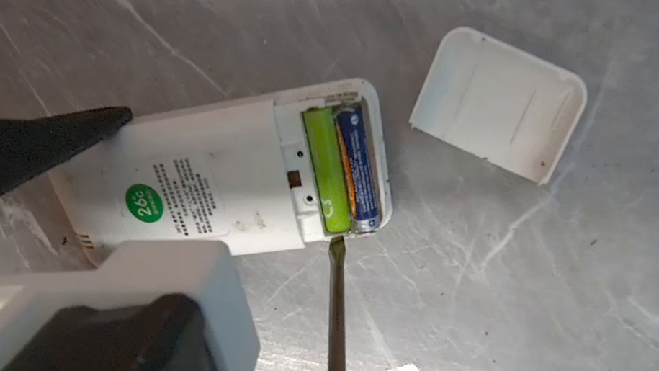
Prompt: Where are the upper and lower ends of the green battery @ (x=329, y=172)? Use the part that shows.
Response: (x=317, y=108) and (x=340, y=232)

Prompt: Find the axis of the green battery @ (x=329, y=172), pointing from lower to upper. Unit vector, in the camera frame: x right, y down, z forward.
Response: [-0.19, -0.95, -0.26]

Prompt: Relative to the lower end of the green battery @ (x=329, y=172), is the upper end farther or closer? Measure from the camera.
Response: closer

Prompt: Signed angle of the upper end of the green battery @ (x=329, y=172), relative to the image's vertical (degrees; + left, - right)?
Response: 10

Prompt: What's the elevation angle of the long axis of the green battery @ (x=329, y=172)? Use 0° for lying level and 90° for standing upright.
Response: 15°

